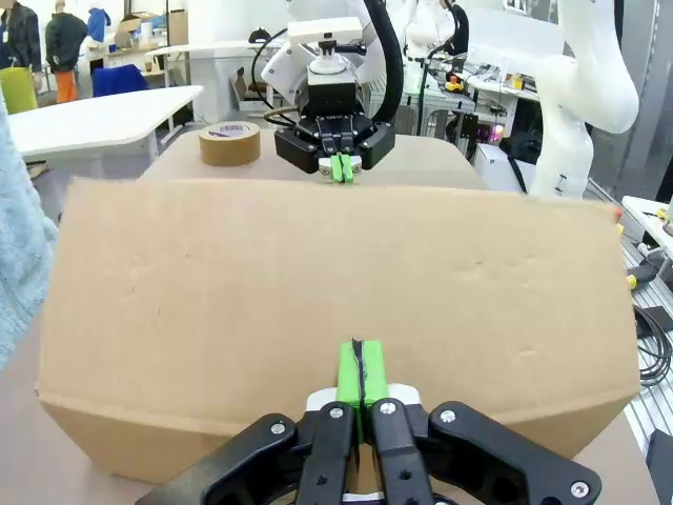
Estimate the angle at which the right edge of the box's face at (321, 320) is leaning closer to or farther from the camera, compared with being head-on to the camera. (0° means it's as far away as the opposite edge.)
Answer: 0 deg
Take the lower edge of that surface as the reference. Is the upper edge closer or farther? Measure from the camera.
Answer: farther
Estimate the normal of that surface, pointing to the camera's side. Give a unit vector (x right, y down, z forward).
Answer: [0.04, -0.37, -0.93]
